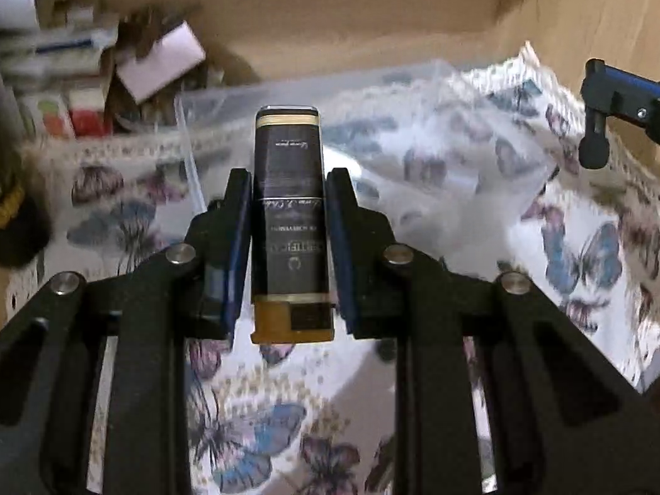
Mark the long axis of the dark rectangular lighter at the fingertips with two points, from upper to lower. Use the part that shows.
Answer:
285,105 and 293,344
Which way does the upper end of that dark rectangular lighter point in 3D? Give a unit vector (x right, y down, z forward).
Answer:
x=-0.07, y=-0.97, z=0.23
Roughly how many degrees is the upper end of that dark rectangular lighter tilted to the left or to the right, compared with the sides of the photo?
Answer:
2° left
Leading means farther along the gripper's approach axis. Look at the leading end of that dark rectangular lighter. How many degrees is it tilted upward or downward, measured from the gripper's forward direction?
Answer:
37° up
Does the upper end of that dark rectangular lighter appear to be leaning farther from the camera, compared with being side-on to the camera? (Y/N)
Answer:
Y
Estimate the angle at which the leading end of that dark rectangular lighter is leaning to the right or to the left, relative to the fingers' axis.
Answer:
2° left
